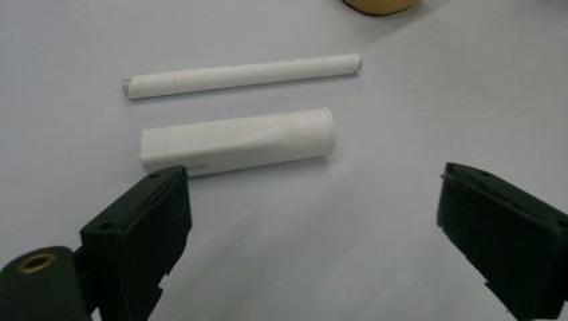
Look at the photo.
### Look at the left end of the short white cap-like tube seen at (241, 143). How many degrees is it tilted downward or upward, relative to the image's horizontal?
5° downward.

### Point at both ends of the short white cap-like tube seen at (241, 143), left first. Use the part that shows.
(140, 153) and (334, 134)

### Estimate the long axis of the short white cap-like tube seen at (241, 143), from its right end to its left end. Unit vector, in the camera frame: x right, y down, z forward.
[-0.98, 0.10, -0.15]

